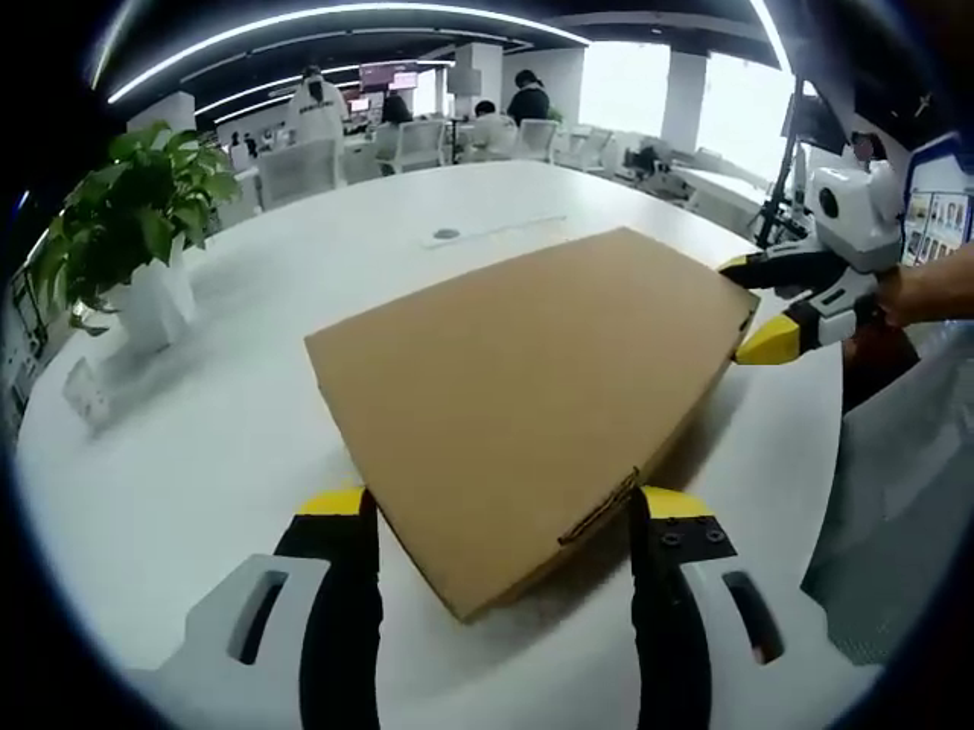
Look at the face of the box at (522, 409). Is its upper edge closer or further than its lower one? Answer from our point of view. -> further
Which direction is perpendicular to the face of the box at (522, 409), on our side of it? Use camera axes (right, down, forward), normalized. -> (0.01, -0.70, -0.72)
